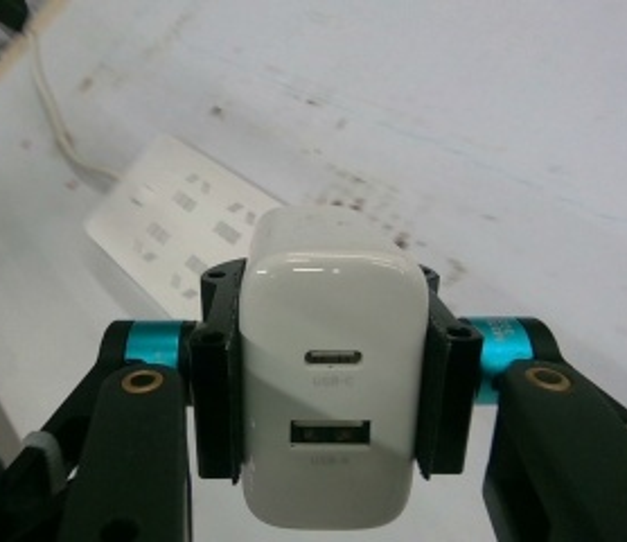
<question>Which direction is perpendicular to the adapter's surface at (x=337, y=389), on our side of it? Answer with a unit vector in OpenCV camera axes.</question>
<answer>[0.08, 0.23, -0.97]</answer>
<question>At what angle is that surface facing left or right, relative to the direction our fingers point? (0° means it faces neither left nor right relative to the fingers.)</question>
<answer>left by 1 degree</answer>
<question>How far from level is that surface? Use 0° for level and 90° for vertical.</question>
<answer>44 degrees</answer>
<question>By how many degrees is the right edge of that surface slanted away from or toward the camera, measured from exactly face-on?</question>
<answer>away from the camera by 8 degrees</answer>
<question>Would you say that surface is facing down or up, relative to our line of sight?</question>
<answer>down</answer>
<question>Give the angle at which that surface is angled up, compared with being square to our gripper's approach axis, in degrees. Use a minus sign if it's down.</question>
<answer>5</answer>
